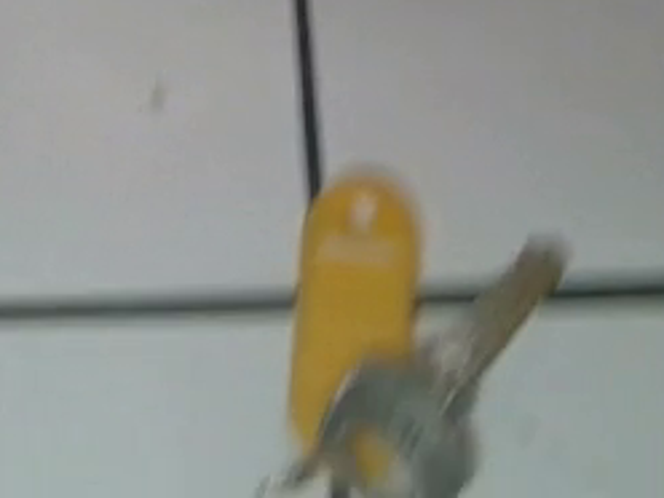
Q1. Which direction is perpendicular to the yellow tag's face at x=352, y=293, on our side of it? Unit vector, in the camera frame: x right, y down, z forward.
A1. [-0.52, 0.01, -0.85]

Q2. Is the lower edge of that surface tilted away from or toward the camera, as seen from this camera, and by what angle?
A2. away by 2 degrees

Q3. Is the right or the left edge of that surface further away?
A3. left

